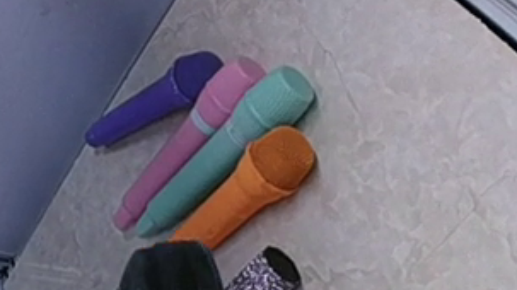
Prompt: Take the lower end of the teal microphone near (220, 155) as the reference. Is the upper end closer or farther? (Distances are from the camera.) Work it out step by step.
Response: Ends: upper (300, 73); lower (140, 238)
Axis, lower to upper (right, down, forward): (0.58, -0.57, -0.58)
Result: closer

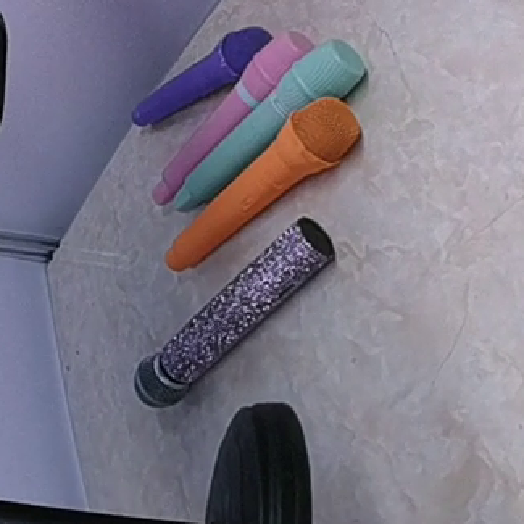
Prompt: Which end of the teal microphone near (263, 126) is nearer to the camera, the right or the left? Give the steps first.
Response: Ends: right (351, 46); left (179, 210)
Axis, left to right (right, down, forward): (0.57, -0.41, -0.71)
Result: right

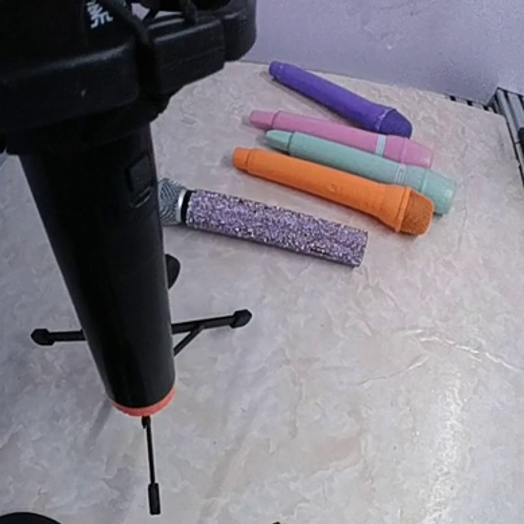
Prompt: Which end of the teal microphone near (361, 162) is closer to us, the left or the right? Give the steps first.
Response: Ends: left (266, 136); right (455, 194)
Axis, right to left (right, down, forward): (-0.88, -0.33, 0.35)
Result: right

